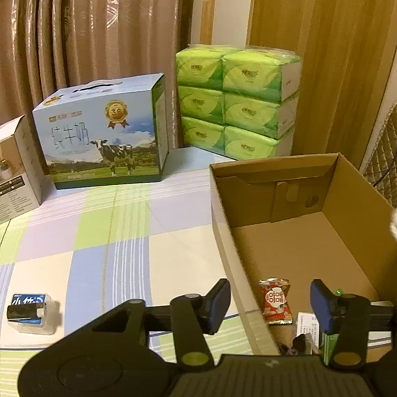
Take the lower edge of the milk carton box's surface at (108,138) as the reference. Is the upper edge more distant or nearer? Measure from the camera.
Nearer.
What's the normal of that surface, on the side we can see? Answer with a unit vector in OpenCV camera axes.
(-0.01, 0.62, -0.79)
